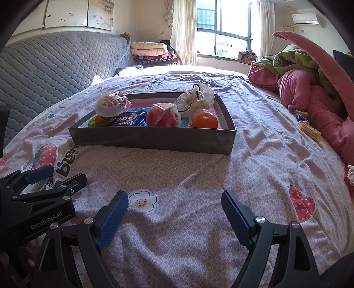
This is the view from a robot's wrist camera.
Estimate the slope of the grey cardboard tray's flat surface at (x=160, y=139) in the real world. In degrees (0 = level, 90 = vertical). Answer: 87°
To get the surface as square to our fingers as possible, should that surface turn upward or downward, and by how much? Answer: Turn it up by 24°
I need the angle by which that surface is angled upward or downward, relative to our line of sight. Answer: Down by 33°
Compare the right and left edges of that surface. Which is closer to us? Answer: Right
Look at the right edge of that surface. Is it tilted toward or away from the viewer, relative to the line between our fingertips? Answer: Toward
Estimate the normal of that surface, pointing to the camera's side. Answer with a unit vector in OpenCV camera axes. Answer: [-0.14, 0.55, -0.82]
